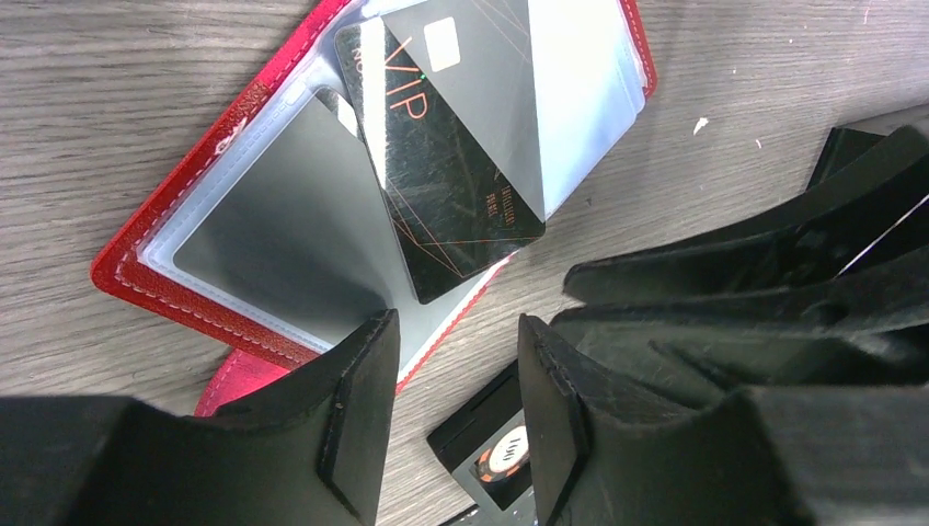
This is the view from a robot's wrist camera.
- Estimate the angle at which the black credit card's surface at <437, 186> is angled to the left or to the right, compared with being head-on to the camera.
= To the right by 32 degrees.
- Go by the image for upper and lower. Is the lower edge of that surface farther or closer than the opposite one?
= Farther.
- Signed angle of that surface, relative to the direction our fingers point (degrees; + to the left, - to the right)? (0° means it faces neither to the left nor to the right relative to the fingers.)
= -34
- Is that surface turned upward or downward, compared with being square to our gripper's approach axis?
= Upward.
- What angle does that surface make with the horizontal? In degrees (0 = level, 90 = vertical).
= 1 degree.
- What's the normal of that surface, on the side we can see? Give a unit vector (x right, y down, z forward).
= [0.54, 0.43, -0.72]
